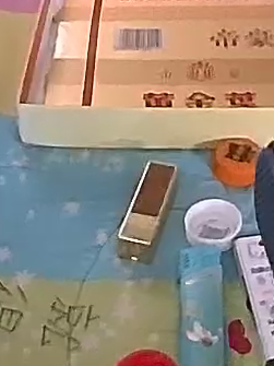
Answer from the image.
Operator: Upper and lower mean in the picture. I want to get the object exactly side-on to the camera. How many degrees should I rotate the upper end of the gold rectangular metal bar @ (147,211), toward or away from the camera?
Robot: turn it 37° toward the camera
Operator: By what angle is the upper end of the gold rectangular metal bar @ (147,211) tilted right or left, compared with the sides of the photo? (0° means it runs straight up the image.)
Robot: 21° right
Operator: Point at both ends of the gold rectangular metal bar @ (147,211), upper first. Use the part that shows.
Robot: (165,162) and (128,260)
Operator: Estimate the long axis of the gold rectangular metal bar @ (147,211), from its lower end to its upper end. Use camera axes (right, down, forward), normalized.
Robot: (0.29, -0.73, 0.62)
